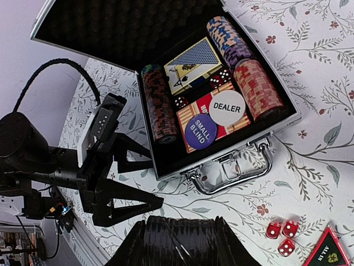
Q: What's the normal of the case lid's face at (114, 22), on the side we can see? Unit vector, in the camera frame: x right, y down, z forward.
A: [0.41, 0.85, -0.32]
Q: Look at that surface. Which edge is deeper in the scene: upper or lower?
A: Lower.
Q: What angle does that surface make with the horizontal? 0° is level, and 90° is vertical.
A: 81°.
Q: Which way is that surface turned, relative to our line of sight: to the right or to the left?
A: Right.
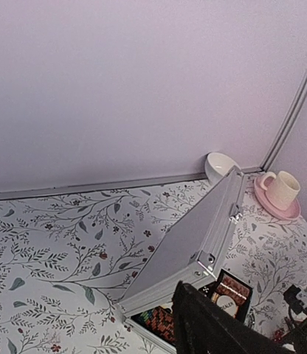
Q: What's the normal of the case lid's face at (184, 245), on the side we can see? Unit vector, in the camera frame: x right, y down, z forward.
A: [-0.78, -0.63, 0.01]
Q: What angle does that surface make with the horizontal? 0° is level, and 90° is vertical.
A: 76°.
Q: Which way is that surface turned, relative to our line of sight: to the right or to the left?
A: Left.
